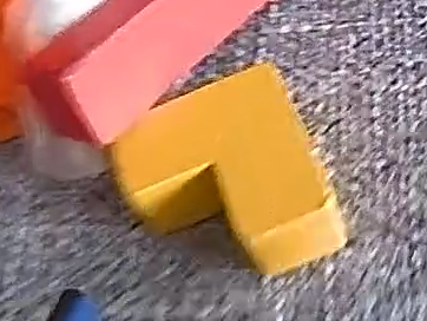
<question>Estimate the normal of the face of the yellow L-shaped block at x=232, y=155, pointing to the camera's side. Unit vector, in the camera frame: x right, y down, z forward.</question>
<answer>(-0.28, -0.47, -0.84)</answer>
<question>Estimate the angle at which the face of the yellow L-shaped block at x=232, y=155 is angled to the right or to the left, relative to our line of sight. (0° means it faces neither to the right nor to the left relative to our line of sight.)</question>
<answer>17° left.</answer>
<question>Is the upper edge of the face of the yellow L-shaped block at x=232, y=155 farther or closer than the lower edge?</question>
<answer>Farther.</answer>
